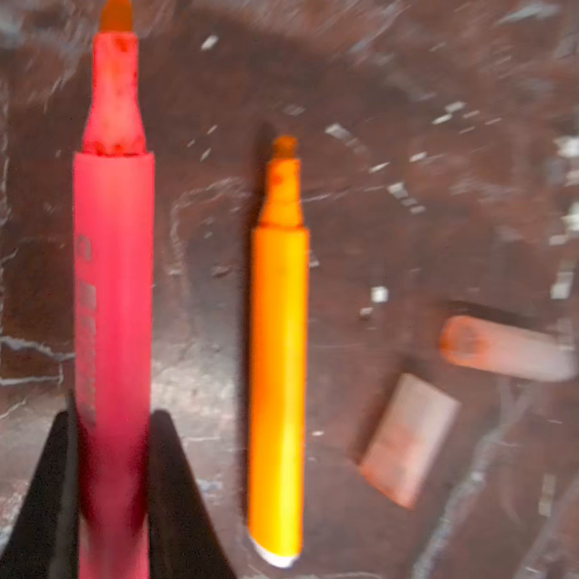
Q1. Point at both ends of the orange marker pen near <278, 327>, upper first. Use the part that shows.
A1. <283, 136> and <271, 564>

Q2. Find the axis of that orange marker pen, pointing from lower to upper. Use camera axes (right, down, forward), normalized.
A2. x=0.06, y=-0.97, z=-0.22

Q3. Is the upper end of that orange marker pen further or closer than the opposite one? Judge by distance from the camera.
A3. Closer

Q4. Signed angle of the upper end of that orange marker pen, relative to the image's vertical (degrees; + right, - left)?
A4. 2

